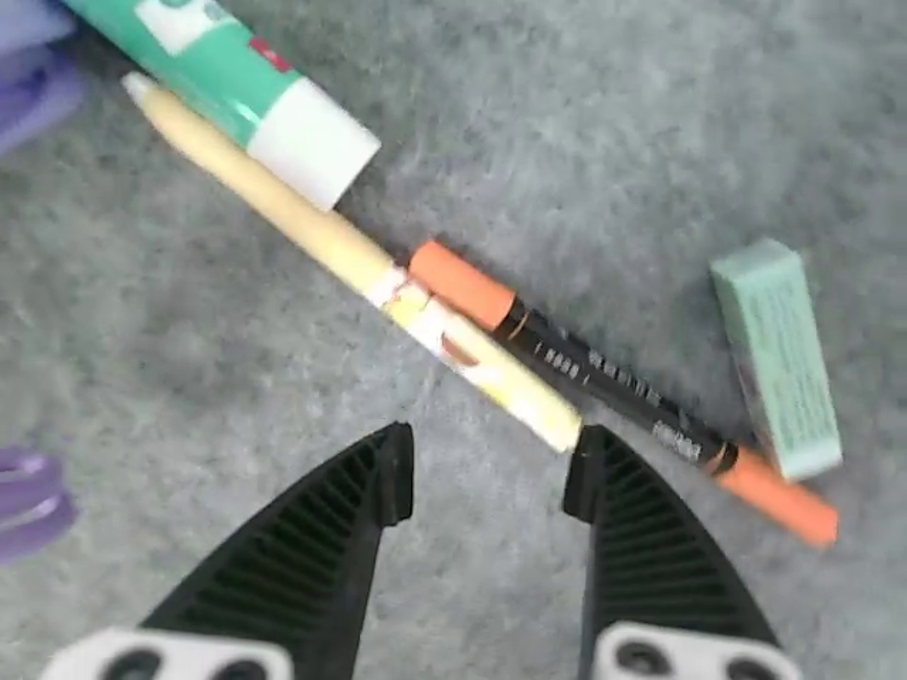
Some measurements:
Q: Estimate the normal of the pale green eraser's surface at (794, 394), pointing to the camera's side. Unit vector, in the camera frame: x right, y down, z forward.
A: (0.22, 0.28, -0.93)
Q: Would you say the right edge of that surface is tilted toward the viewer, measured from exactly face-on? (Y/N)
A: N
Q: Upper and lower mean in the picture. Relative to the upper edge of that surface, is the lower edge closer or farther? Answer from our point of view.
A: farther
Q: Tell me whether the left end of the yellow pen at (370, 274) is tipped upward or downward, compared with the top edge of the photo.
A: up
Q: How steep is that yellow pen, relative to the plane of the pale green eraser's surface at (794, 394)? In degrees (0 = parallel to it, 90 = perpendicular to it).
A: 10°
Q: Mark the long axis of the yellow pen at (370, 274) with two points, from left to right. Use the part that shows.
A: (122, 80) and (579, 439)
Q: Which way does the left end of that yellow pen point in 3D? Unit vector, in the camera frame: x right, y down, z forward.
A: (-0.77, -0.61, -0.18)
